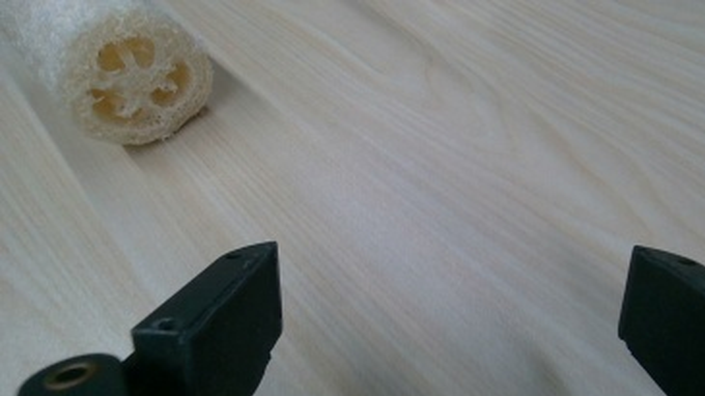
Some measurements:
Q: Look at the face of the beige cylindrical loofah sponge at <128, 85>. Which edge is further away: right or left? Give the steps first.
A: Normal (right, down, forward): [0.66, 0.59, -0.48]
Result: The right edge.
